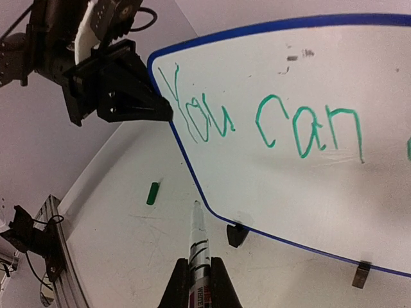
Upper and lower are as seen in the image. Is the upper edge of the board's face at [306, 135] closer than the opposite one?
yes

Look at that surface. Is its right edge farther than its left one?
no

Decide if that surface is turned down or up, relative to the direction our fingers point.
down

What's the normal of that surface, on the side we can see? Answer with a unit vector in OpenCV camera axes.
[-0.59, 0.58, -0.56]

